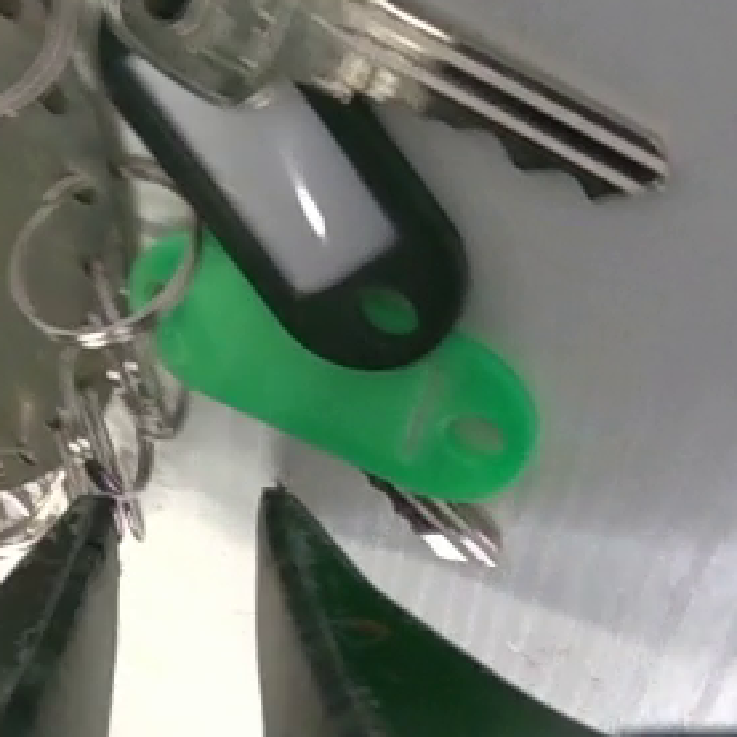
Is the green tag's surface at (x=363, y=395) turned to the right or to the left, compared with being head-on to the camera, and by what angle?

21 deg left

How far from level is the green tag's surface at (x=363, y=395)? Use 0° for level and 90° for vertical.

13 deg

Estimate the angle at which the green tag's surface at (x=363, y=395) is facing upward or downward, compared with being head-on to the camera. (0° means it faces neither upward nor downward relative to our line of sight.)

33 deg down

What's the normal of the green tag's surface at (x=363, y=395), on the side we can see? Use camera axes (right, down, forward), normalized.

x=-0.30, y=0.50, z=-0.81

